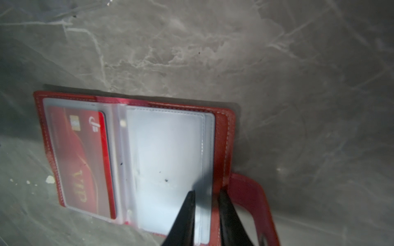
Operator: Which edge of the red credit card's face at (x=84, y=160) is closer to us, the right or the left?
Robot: Right.
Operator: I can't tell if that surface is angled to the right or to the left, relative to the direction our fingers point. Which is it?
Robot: Left.
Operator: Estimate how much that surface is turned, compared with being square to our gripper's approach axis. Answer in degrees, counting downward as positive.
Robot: -15
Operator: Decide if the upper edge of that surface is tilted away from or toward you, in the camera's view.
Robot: Toward.
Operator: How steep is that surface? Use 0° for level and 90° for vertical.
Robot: 1°.
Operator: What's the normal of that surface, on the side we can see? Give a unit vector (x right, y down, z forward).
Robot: [-0.28, 0.23, -0.93]
